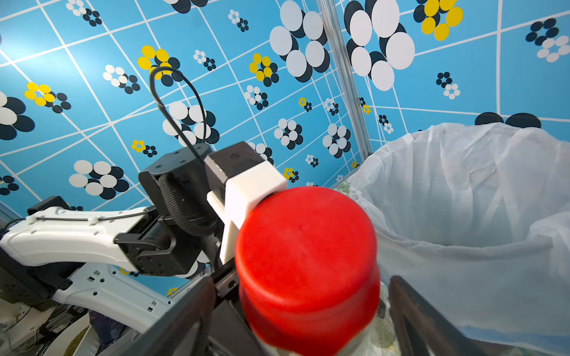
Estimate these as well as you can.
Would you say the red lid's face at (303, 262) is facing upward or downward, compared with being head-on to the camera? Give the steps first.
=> Normal (right, down, forward): [-0.10, -0.74, -0.67]
Result: upward
